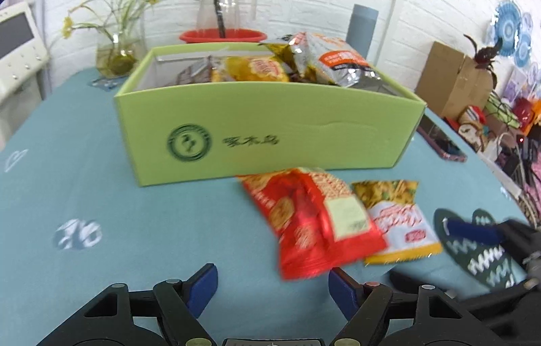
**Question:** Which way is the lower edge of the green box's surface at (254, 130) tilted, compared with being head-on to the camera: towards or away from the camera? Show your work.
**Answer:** Normal (right, down, forward): [0.23, 0.66, -0.72]
Result: away

